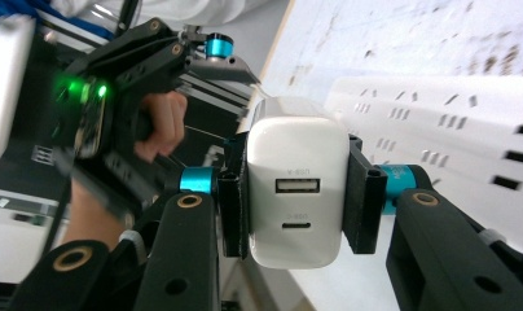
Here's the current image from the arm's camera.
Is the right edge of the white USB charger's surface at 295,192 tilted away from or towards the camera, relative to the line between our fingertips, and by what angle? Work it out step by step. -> Normal (right, down, forward): [0.00, 0.26, -0.96]
Line between the fingertips: [1.00, 0.01, 0.00]
Result: 0 degrees
